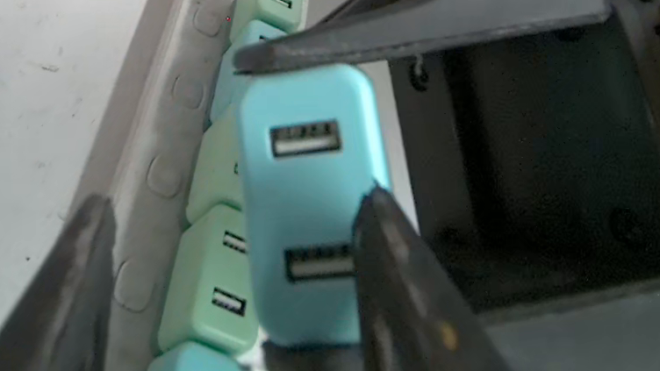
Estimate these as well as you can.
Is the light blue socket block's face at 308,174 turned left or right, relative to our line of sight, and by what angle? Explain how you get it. Normal (right, down, forward): (-0.05, 0.17, -0.98)
Result: 5° left
